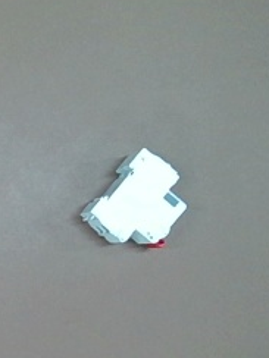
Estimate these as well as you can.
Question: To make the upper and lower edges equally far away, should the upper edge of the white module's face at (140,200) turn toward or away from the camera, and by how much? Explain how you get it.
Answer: Normal (right, down, forward): [0.35, -0.12, -0.93]
Result: turn it toward the camera by 5 deg

